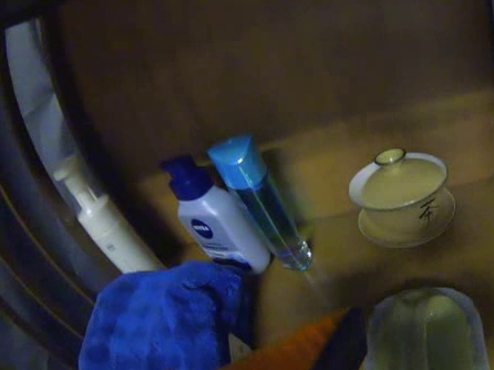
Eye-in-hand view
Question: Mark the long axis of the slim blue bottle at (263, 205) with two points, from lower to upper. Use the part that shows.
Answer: (305, 269) and (227, 139)

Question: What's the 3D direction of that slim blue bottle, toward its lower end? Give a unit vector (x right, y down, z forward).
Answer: [0.41, 0.78, 0.47]

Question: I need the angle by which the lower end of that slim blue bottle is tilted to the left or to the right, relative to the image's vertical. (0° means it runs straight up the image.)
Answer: to the right by 31 degrees

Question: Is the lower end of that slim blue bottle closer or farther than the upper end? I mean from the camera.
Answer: farther

